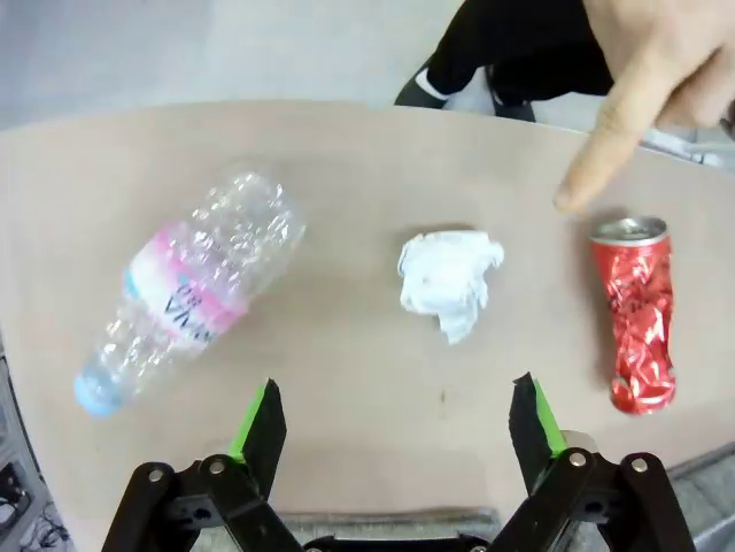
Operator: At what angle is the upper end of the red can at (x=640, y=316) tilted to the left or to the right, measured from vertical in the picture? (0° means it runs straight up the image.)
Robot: To the left by 3 degrees.
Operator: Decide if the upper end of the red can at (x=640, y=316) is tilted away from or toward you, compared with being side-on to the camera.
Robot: Toward me.
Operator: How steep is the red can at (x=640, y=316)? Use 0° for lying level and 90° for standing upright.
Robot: 2 degrees.
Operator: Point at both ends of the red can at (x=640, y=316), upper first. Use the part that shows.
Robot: (x=629, y=218) and (x=641, y=414)
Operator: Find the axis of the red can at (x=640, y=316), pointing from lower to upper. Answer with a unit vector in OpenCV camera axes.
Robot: x=-0.32, y=-0.91, z=-0.25
